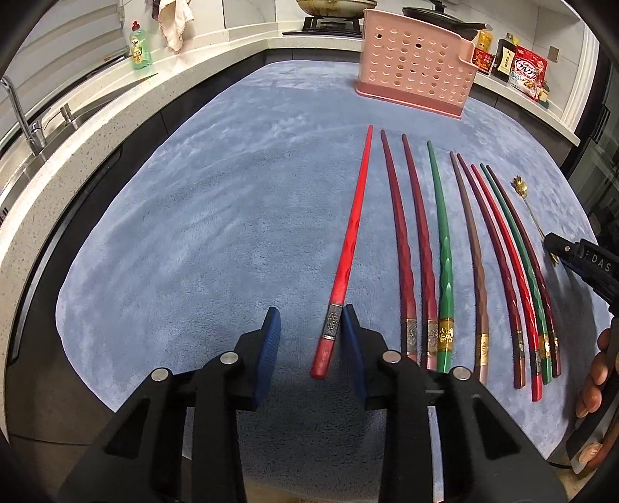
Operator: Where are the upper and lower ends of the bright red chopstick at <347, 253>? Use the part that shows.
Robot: <370, 125> and <317, 379>
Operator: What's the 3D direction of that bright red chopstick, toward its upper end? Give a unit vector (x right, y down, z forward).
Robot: x=0.26, y=-0.81, z=0.52
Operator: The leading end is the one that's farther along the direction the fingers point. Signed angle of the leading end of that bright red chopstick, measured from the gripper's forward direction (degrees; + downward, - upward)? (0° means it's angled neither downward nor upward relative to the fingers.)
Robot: -42
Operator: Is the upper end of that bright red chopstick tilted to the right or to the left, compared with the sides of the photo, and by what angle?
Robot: 12° to the right
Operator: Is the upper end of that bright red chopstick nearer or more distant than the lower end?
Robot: more distant
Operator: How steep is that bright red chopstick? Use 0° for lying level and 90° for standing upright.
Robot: 0°
